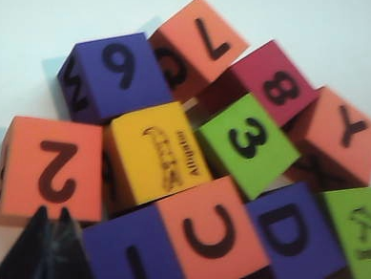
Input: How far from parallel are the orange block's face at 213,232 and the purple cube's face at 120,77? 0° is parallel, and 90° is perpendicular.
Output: 0°
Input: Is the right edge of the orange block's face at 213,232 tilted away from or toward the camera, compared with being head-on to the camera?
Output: Away
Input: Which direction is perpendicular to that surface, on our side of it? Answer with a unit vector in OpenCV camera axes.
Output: x=0.46, y=-0.29, z=-0.84
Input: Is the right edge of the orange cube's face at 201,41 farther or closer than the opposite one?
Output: Farther
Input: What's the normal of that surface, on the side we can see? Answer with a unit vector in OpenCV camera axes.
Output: x=0.46, y=-0.29, z=-0.84
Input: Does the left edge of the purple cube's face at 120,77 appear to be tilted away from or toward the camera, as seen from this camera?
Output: Toward
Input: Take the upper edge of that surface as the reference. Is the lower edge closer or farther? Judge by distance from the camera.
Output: Closer
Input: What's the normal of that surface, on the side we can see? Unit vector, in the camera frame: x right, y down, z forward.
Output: x=0.46, y=-0.30, z=-0.84
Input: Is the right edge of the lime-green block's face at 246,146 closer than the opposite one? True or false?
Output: False
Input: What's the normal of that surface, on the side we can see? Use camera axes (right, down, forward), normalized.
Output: x=0.46, y=-0.29, z=-0.84
